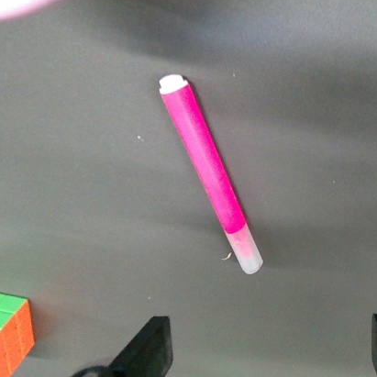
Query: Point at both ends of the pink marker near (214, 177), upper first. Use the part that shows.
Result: (170, 74) and (255, 272)
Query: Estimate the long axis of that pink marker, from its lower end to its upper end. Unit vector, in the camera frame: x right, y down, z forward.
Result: [-0.39, -0.84, -0.38]
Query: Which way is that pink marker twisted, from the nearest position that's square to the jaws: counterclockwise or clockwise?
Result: CCW
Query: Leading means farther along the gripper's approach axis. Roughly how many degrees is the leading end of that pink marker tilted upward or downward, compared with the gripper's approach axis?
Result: 63 degrees down
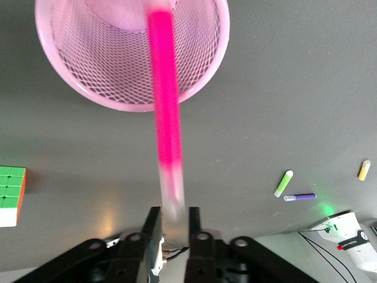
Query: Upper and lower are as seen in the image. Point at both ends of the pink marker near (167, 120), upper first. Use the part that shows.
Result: (160, 9) and (175, 221)
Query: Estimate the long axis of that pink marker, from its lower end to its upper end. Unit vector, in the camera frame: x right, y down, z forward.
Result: [-0.03, -0.93, -0.37]
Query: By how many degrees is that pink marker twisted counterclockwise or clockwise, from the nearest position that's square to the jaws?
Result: 1 degree CCW
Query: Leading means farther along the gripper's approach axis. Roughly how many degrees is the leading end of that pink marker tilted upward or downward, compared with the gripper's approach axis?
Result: 73 degrees down
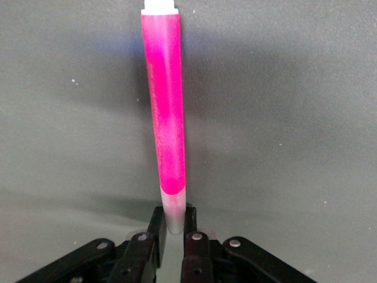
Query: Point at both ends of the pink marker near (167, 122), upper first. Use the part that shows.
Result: (158, 0) and (176, 233)
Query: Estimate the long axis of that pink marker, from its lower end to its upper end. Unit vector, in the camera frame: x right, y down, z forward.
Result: [-0.02, -0.86, -0.51]
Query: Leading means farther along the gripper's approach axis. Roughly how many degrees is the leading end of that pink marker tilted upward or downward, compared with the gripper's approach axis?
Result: 64 degrees down
